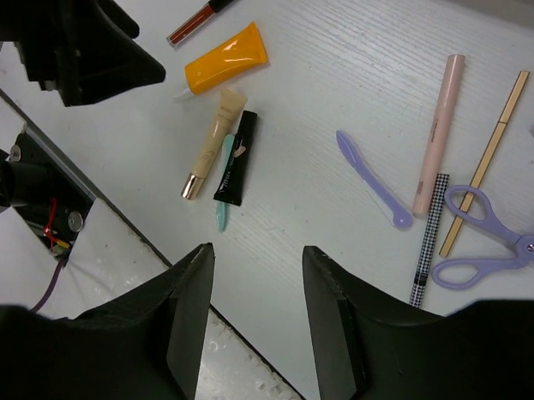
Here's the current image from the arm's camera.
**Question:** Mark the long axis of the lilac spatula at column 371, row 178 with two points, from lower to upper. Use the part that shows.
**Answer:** column 410, row 227 and column 334, row 132

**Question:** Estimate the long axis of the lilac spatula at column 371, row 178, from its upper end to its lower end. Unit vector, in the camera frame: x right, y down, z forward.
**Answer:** [0.54, 0.80, -0.27]

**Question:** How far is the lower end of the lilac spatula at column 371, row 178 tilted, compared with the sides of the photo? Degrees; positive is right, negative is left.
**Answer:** 39

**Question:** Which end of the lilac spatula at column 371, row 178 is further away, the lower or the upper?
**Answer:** Upper

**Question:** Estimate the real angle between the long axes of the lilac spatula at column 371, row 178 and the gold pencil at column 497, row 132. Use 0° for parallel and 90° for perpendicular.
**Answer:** 58°

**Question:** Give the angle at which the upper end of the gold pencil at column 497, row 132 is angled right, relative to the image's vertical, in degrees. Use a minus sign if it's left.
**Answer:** 24

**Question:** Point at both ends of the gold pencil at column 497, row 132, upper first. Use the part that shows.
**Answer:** column 526, row 71 and column 473, row 187

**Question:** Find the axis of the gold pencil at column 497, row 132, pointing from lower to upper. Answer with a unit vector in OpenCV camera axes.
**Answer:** [0.33, -0.93, -0.13]

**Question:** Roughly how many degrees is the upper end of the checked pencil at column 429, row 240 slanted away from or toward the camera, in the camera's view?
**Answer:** Toward by 6°

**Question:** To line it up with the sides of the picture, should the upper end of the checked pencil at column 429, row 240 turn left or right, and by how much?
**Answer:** Turn it left by 13°

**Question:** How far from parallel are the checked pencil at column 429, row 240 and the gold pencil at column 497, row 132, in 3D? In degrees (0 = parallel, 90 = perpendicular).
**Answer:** 10°

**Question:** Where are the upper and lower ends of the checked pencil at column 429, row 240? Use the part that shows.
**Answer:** column 444, row 173 and column 414, row 306

